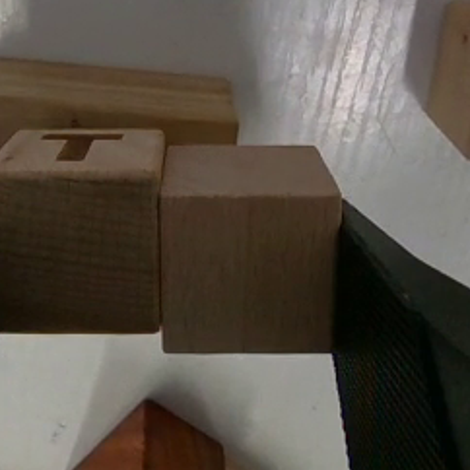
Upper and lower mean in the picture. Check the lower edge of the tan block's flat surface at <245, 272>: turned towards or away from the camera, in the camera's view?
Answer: Away from the camera
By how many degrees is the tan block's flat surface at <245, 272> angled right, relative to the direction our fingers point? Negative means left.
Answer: 0
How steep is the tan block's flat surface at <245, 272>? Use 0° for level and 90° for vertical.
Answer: 7°
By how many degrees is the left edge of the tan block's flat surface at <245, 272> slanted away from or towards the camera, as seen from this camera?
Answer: Towards the camera by 3°
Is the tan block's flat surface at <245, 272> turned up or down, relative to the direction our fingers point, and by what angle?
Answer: Up by 36°
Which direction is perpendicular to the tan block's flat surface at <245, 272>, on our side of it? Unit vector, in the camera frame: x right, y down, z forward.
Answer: (0.04, 0.40, -0.92)
